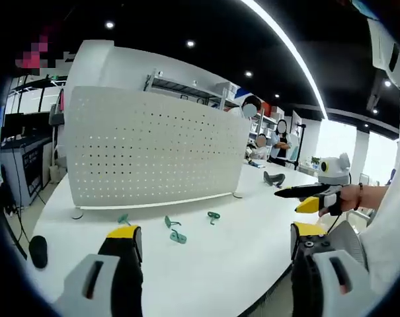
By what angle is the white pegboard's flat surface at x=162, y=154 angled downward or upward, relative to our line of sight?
Downward by 14 degrees.

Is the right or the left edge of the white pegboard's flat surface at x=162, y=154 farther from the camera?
The right edge.

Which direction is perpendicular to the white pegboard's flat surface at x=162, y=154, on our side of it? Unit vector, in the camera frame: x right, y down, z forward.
(0.52, 0.26, -0.81)

